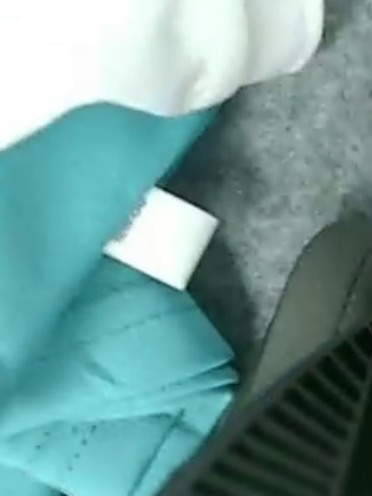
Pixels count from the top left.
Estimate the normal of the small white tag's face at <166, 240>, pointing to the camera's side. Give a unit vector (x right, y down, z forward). (0.24, 0.00, -0.97)
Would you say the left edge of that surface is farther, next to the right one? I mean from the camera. No
